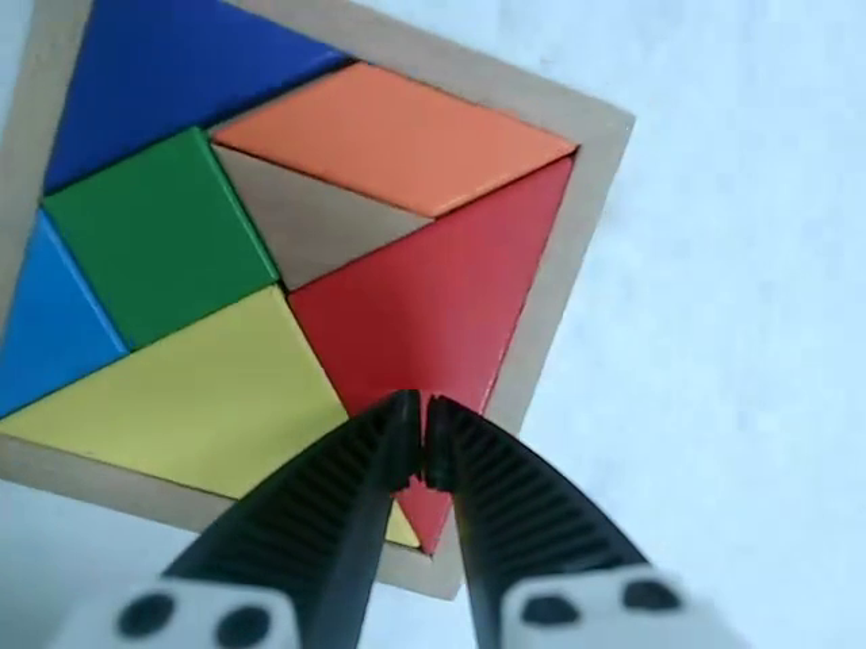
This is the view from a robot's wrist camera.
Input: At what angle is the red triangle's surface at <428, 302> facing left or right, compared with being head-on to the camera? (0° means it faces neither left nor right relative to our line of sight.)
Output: 4 deg right
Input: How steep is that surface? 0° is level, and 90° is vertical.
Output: 3 deg
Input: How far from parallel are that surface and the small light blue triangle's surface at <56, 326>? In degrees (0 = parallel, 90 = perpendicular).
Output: 2 deg
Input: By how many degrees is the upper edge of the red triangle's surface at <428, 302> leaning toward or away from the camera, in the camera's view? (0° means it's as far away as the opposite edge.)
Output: 9 deg toward the camera
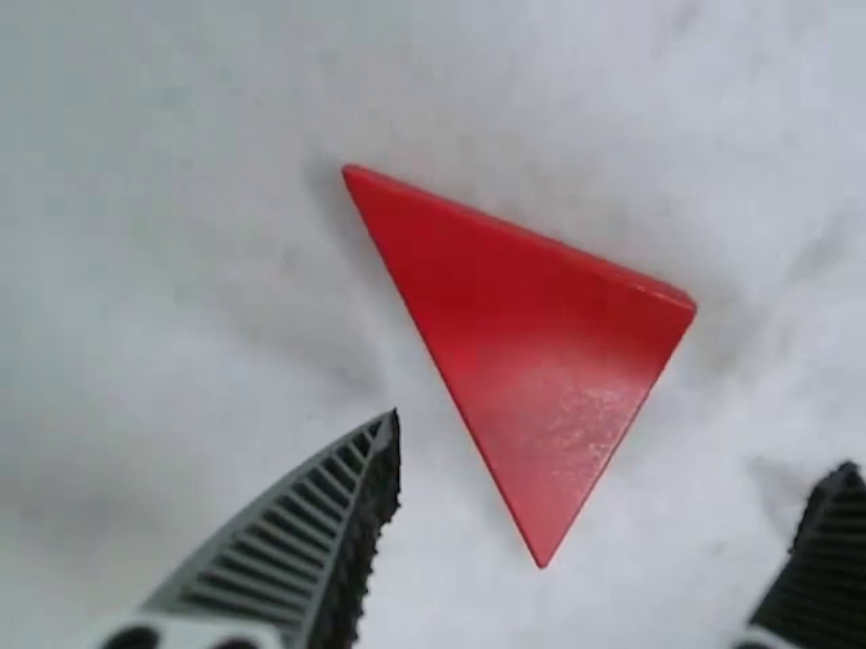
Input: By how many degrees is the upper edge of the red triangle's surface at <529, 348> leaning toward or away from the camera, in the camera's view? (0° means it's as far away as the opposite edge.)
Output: 22 deg toward the camera
